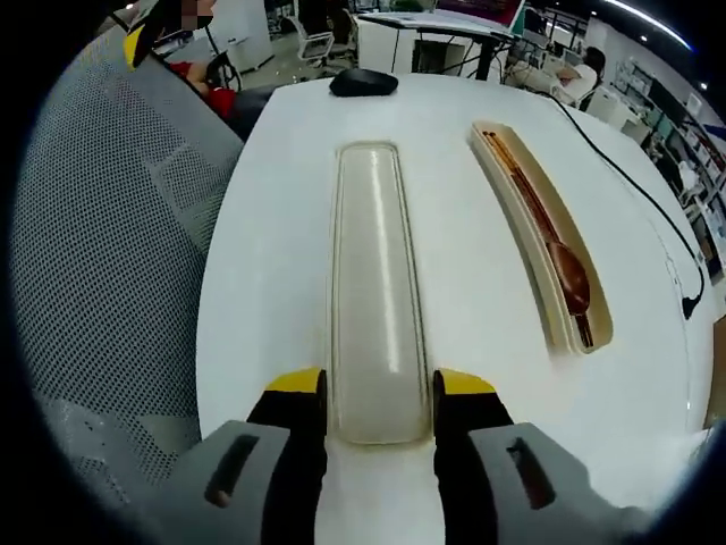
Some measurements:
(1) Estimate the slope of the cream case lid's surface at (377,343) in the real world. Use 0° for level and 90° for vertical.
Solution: 3°.
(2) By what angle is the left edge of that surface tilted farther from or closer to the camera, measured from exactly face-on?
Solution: Farther from the camera by 2°.
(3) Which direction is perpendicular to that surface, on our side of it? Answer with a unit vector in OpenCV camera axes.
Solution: x=-0.09, y=-0.39, z=-0.92
